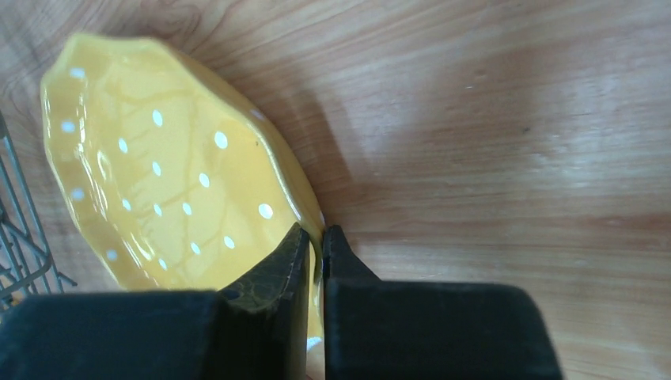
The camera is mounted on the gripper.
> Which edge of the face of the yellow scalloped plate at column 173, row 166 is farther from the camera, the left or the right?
The left edge
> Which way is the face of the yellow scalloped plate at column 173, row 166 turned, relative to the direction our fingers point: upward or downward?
Upward
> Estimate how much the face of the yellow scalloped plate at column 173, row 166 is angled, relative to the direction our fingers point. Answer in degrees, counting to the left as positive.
28
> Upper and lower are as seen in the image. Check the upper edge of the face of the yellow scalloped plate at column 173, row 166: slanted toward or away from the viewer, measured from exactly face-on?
Toward the viewer
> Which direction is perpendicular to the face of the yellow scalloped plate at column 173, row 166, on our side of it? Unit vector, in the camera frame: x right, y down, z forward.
(-0.44, 0.41, -0.80)
